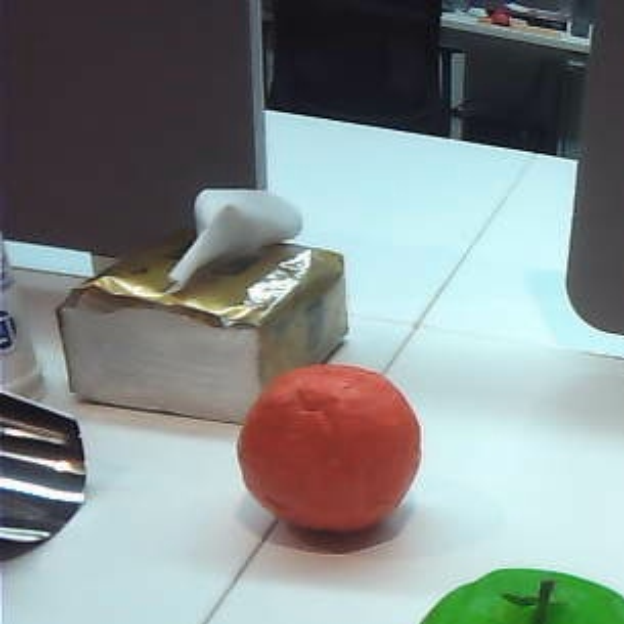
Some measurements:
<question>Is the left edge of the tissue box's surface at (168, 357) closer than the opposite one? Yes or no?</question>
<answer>No.</answer>
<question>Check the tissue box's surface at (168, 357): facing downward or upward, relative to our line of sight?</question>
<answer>Downward.</answer>
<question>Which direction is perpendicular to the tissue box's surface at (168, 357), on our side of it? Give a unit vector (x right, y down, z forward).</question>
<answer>[-0.33, 0.28, -0.90]</answer>
